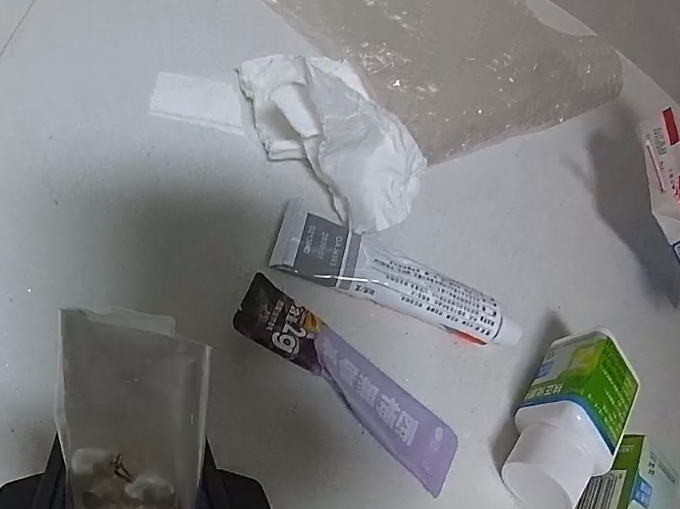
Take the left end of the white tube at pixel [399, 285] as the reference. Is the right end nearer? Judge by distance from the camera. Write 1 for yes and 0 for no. 0
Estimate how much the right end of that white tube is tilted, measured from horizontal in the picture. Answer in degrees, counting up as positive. -23
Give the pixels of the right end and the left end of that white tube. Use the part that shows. [518, 340] and [274, 236]
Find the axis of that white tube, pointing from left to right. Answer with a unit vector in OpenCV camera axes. [0.93, 0.34, 0.12]
